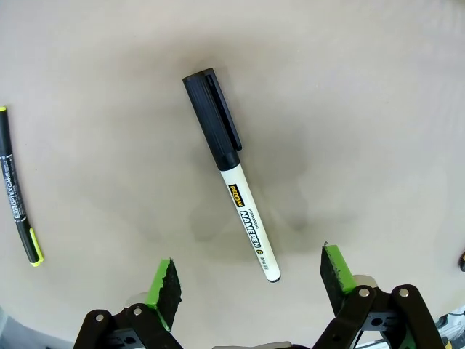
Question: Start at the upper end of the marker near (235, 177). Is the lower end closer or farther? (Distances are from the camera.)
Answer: Farther.

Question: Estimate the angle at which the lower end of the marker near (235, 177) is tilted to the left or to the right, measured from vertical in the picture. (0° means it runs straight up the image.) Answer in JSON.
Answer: {"direction": "right", "degrees": 20}

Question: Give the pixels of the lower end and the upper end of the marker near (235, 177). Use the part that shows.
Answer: (273, 282) and (197, 72)

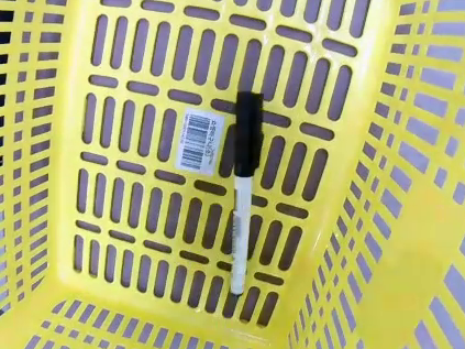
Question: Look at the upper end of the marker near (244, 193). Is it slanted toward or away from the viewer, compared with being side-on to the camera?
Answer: Toward.

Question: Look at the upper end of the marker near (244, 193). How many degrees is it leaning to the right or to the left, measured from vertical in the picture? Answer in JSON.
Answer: {"direction": "right", "degrees": 5}

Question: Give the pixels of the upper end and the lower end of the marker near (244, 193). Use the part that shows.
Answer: (250, 92) and (234, 294)

